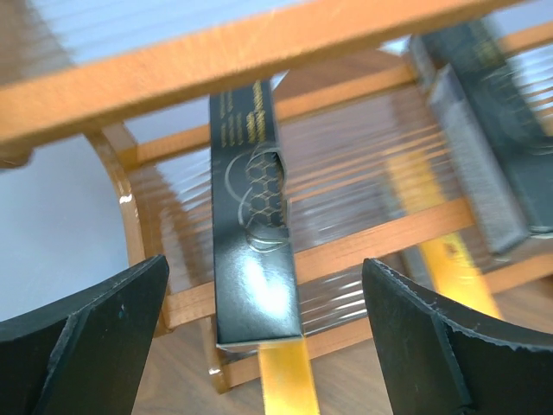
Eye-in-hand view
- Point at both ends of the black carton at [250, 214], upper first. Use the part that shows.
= [240, 82] and [260, 347]
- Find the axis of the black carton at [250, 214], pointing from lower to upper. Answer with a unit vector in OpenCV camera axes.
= x=-0.10, y=-0.88, z=0.46
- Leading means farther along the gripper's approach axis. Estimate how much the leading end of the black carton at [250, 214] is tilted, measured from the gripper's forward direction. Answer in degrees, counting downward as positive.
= -15
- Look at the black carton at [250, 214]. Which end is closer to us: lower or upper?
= lower
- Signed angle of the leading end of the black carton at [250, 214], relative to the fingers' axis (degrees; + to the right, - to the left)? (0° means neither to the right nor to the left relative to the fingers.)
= -6
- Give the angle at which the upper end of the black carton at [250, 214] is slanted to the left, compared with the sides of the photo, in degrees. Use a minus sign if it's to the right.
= 4
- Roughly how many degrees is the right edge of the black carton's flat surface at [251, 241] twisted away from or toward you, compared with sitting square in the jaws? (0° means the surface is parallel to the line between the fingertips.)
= 4° toward
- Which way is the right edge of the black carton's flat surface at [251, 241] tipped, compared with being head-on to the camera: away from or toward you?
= toward
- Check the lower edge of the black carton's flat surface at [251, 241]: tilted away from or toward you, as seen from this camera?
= toward
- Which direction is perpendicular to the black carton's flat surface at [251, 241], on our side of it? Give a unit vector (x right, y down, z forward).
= x=-0.07, y=-0.45, z=-0.89
